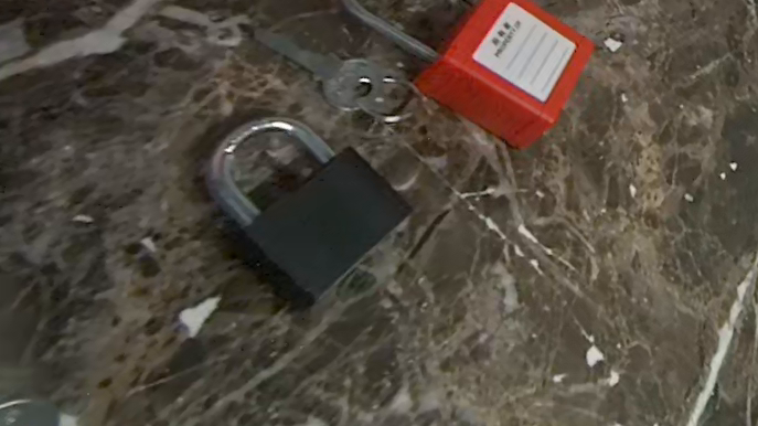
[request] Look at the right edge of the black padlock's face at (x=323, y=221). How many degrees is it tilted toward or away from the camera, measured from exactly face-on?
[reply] Away by 22 deg.
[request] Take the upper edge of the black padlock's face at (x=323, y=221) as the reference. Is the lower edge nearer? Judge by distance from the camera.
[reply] Yes.
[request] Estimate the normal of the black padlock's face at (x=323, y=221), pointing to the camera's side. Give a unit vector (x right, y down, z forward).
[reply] (0.39, -0.31, -0.87)
